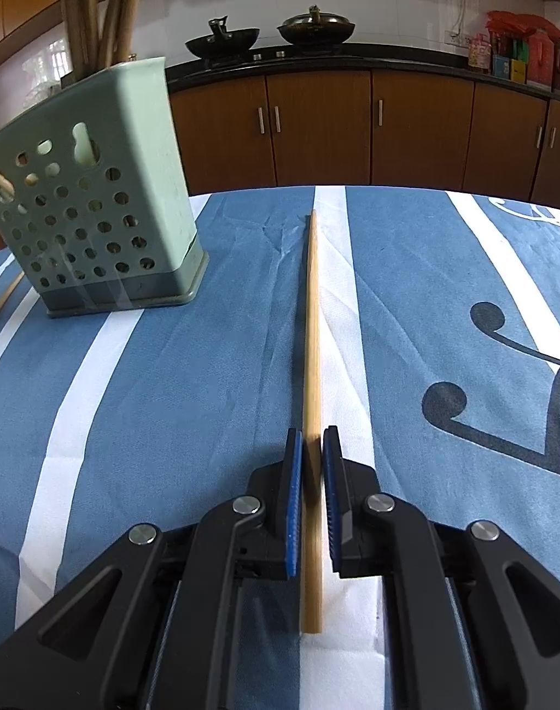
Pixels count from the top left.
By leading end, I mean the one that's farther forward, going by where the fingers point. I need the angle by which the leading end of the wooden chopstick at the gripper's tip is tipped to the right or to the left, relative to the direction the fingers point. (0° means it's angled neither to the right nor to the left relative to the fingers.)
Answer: 0°
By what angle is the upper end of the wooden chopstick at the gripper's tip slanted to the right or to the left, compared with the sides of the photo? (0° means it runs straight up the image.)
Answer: 0°
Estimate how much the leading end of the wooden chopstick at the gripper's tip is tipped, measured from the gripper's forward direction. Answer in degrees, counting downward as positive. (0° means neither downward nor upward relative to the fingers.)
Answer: -35
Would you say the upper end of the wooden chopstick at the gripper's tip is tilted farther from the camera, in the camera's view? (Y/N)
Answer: Y
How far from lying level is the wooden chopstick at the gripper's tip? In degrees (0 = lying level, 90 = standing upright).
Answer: 0°
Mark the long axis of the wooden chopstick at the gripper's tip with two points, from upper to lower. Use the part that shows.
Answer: (x=313, y=209) and (x=311, y=633)
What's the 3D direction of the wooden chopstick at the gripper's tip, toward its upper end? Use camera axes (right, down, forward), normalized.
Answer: (0.06, -0.77, 0.64)
